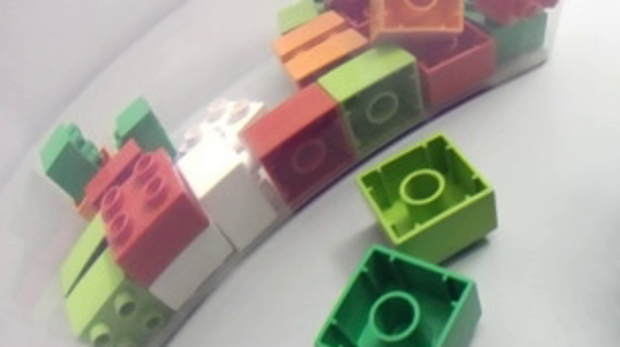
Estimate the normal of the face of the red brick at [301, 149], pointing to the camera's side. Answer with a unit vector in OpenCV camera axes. x=0.43, y=0.49, z=-0.76
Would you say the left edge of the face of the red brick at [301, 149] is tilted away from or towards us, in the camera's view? Towards
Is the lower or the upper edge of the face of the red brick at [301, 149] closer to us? Upper
